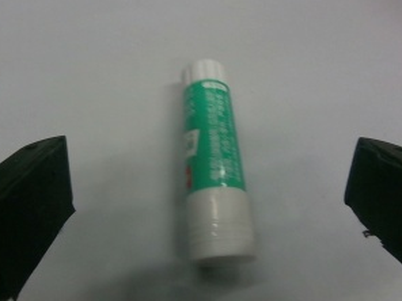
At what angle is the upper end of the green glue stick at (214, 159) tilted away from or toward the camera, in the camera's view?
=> 30° away from the camera.
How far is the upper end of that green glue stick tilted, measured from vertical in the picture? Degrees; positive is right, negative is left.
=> -8
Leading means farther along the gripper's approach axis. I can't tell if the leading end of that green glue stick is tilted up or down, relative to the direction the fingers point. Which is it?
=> Up.
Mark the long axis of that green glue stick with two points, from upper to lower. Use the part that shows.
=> (200, 60) and (228, 263)
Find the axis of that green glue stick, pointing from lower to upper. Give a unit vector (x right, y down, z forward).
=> [-0.10, -0.87, 0.48]
